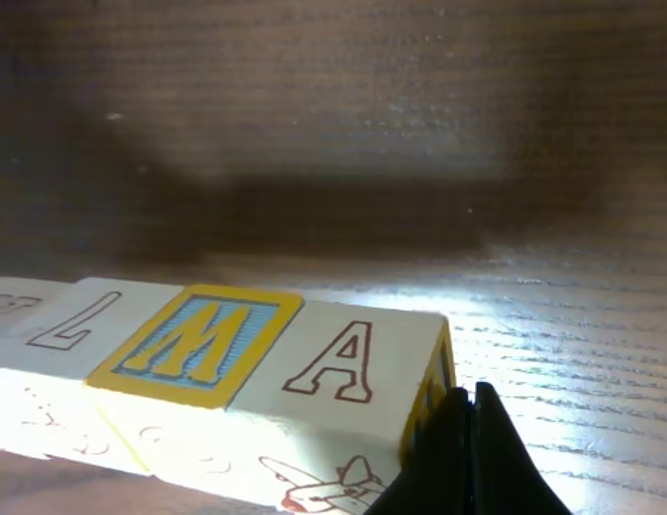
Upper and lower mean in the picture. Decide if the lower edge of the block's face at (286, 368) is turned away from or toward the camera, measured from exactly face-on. toward
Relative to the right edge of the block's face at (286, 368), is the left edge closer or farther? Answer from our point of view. farther
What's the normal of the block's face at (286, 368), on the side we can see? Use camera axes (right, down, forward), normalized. (-0.20, -0.81, -0.55)
